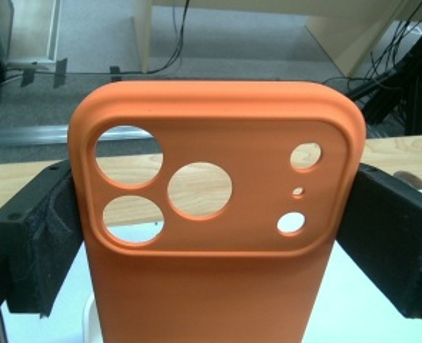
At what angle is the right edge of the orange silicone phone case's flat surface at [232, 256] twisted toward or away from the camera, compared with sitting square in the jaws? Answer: 0°.
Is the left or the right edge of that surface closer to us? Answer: Left.
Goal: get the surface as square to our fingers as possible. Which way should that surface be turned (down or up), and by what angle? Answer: Turn it up by 7°.
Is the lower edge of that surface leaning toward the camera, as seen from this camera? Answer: No.
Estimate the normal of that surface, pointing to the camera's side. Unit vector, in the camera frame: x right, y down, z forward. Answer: [0.11, 0.41, -0.90]
